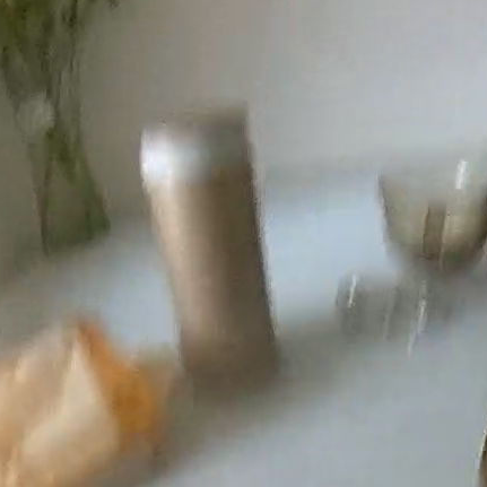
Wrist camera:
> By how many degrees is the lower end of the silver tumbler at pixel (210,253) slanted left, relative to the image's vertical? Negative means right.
-8
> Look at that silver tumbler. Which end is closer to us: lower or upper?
The upper end.
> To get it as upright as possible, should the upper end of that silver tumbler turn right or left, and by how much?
Turn it left by 2°.
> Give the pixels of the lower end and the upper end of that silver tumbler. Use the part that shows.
(232,392) and (195,115)
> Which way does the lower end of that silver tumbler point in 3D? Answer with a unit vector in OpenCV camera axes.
x=0.13, y=0.93, z=0.35
